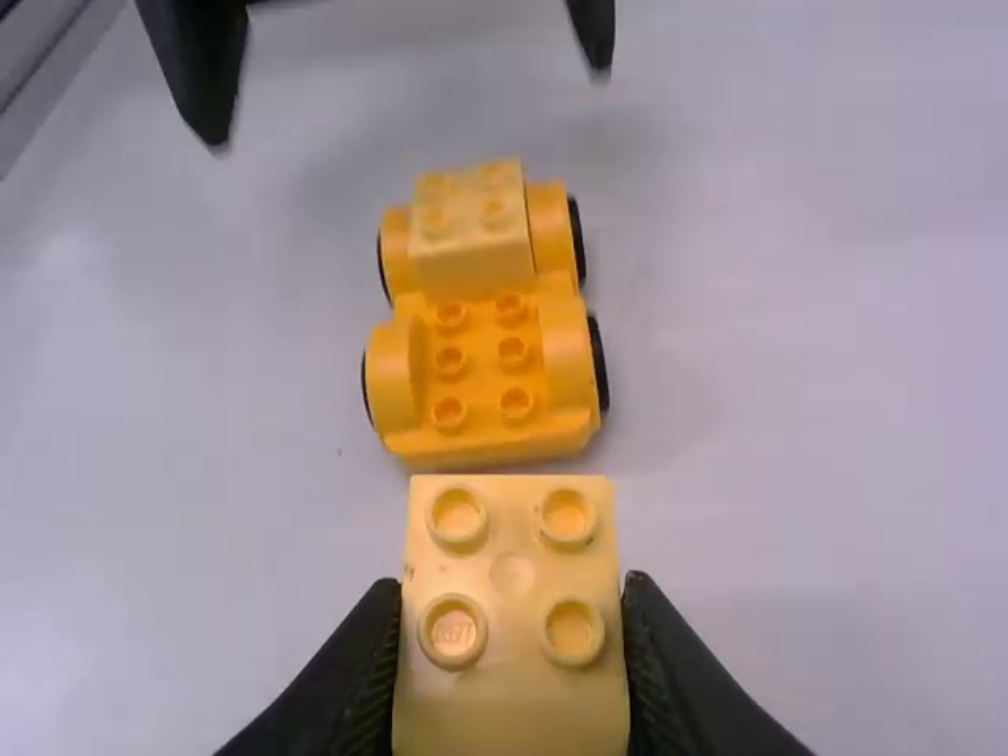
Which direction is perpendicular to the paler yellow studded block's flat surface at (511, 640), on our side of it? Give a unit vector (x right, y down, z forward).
x=-0.05, y=-0.51, z=-0.86

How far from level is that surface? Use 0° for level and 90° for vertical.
9 degrees

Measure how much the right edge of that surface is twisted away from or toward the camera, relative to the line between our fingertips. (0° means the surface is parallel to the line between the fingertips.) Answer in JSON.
{"direction": "toward", "degrees": 2}

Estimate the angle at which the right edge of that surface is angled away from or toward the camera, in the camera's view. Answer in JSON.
{"direction": "toward", "degrees": 2}

